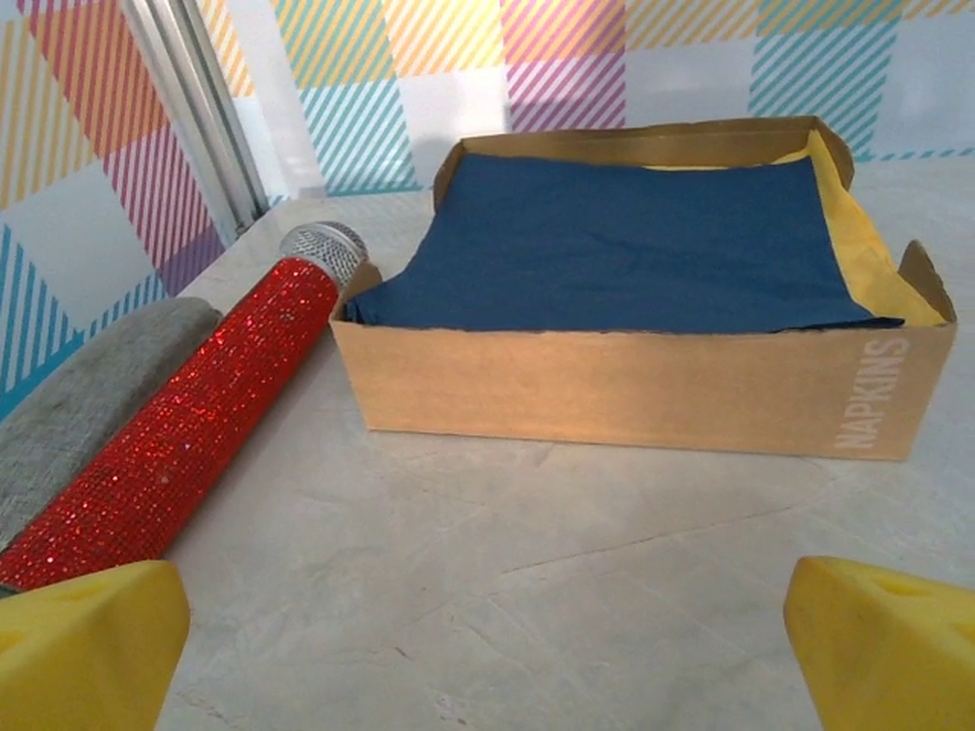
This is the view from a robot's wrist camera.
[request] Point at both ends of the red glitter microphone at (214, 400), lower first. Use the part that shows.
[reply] (40, 605) and (356, 234)
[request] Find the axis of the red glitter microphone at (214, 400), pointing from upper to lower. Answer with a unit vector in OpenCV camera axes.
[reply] [-0.26, 0.64, -0.72]
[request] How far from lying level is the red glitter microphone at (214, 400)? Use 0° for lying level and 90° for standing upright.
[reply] 2 degrees
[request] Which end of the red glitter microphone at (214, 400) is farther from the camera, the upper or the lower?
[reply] upper
